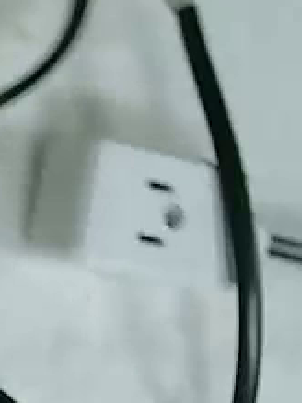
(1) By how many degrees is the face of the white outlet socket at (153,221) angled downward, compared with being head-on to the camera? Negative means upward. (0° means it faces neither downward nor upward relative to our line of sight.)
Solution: -5
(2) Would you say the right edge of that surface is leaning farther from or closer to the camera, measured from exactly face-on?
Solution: Farther.
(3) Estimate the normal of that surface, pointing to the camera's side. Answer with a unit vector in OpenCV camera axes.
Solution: (0.66, -0.09, -0.74)
